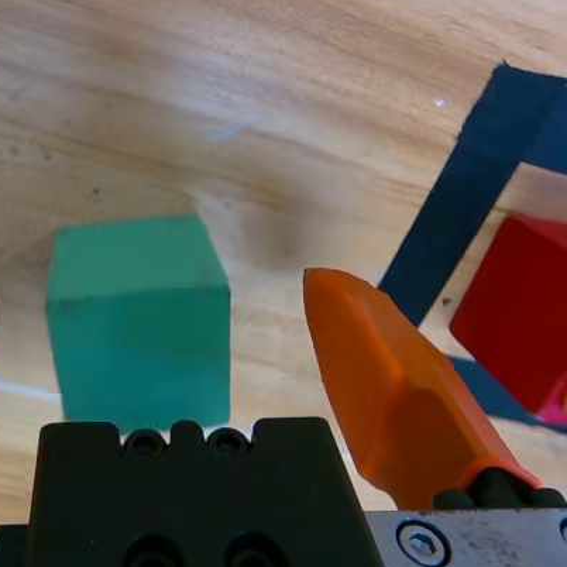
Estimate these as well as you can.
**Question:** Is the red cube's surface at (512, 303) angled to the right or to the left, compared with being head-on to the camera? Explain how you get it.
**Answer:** Normal (right, down, forward): (-0.91, -0.09, -0.42)
Result: to the left

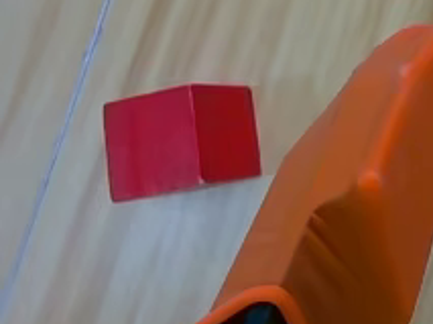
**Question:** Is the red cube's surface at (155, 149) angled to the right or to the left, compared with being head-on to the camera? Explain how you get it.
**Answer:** Normal (right, down, forward): (-0.58, 0.05, -0.82)
Result: to the left

